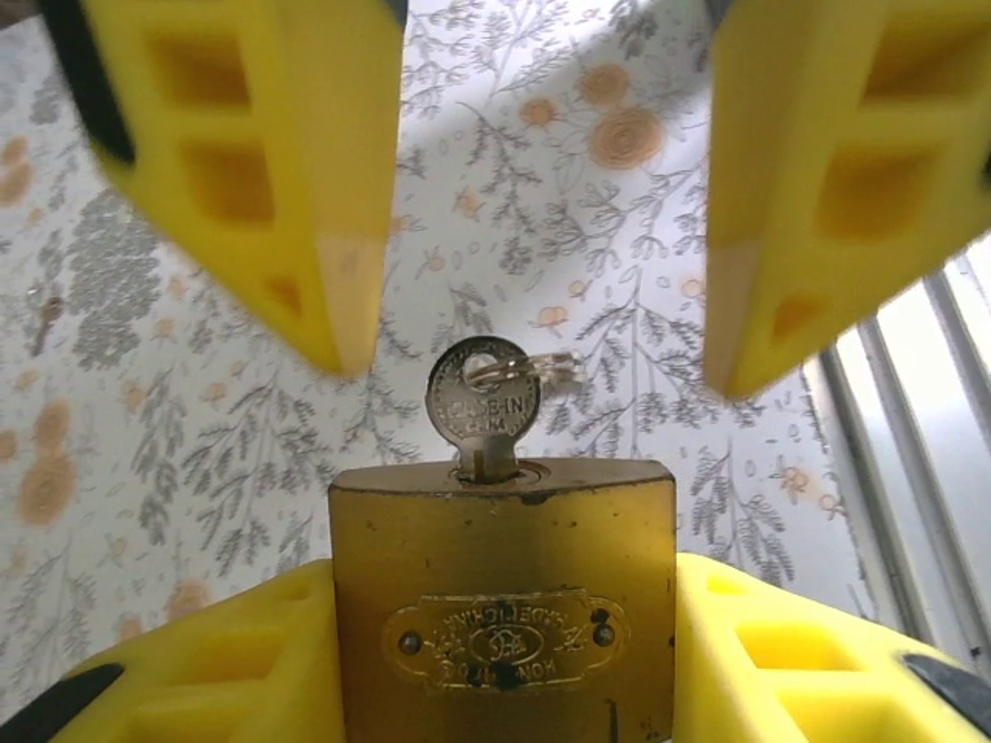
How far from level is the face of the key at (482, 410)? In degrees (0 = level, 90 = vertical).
33°.
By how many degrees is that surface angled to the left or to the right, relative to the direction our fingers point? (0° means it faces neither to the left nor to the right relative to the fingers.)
Right by 5°.
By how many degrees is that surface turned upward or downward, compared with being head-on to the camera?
Down by 9°.
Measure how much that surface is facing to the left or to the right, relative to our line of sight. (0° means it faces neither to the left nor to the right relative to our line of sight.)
Right by 3°.
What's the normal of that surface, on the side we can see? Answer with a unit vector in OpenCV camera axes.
[0.06, 0.09, -0.99]
